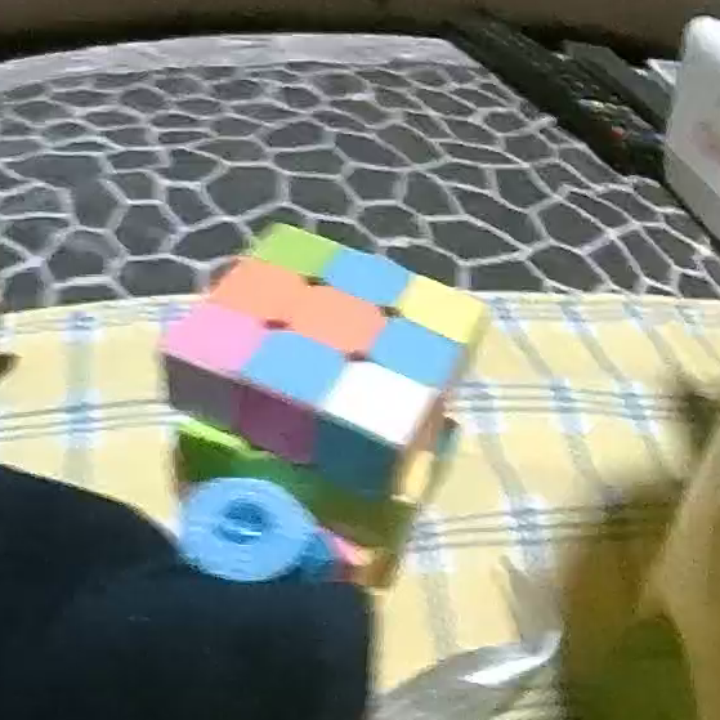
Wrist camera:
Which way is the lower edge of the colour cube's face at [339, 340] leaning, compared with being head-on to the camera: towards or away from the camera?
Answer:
towards
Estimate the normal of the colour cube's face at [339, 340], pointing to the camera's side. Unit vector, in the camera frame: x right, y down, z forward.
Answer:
[0.12, -0.74, -0.66]
